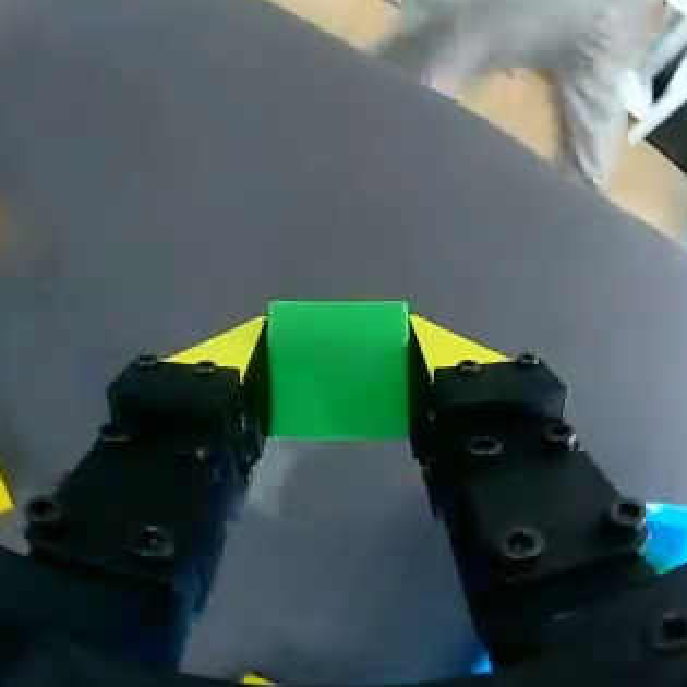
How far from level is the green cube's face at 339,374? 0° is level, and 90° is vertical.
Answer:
13 deg
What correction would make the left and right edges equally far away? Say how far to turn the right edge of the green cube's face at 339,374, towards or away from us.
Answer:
turn it 1 deg away from us
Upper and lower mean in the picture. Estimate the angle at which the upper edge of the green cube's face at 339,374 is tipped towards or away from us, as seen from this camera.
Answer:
5 deg towards
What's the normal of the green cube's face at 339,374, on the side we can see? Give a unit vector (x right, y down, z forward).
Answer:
[-0.01, 0.01, -1.00]
